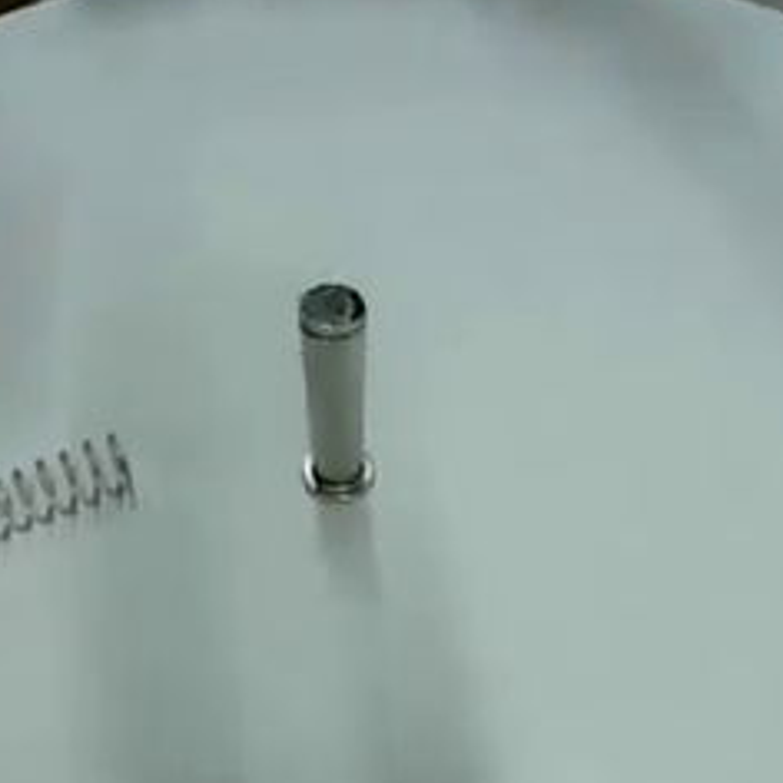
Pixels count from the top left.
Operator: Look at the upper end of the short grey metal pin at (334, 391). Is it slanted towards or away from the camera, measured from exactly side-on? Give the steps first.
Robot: Ends: upper (330, 283); lower (338, 499)
Axis, lower to upper (right, down, forward): (0.05, -0.61, -0.79)
Result: towards the camera
